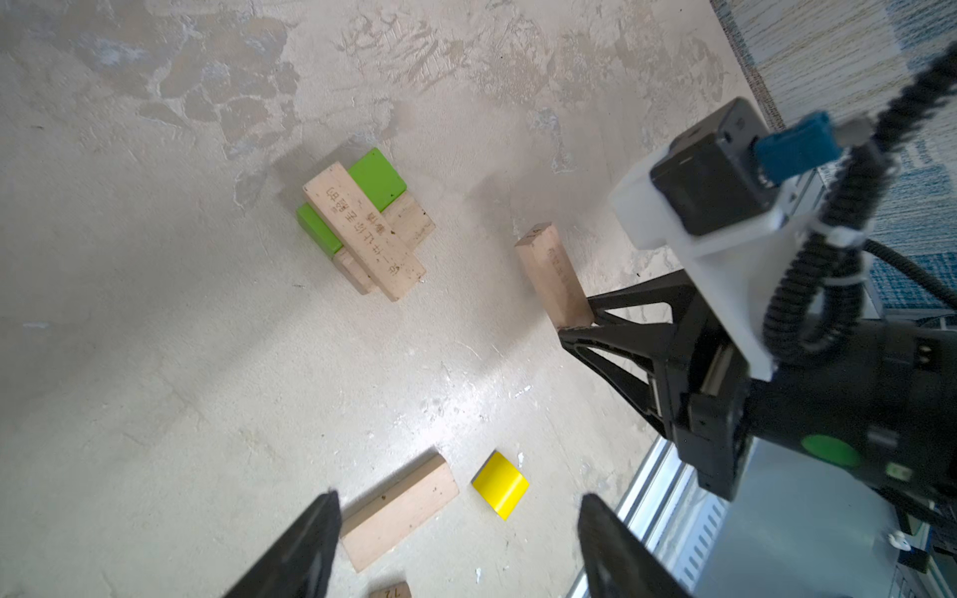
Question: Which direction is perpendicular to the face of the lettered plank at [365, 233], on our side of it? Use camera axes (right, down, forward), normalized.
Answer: x=0.44, y=-0.04, z=-0.90

